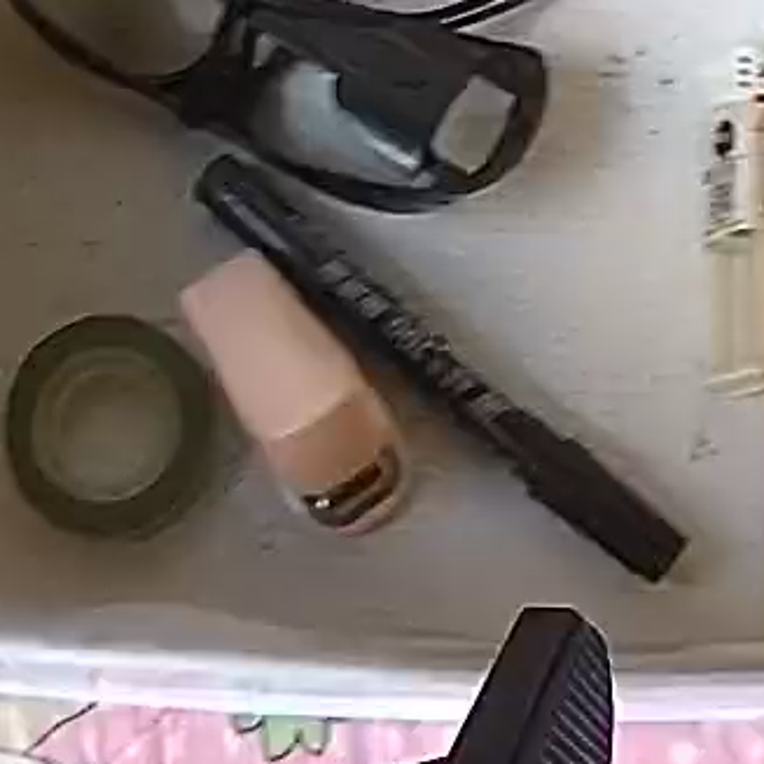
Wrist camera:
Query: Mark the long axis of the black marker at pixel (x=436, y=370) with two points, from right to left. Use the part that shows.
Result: (x=674, y=565) and (x=207, y=166)
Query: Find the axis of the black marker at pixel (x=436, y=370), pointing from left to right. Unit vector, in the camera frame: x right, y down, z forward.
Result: (0.75, 0.63, -0.20)
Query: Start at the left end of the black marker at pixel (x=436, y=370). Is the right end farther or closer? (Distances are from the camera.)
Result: closer
